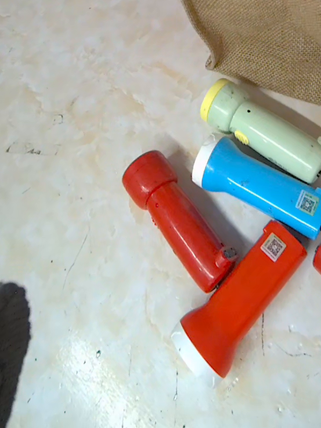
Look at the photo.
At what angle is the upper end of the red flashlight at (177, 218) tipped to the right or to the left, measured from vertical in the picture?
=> left by 34°
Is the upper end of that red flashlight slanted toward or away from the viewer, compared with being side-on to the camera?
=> away
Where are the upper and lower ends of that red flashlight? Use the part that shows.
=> (136, 158) and (220, 281)
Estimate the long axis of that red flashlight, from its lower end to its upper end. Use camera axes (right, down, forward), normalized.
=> x=-0.57, y=-0.76, z=0.31
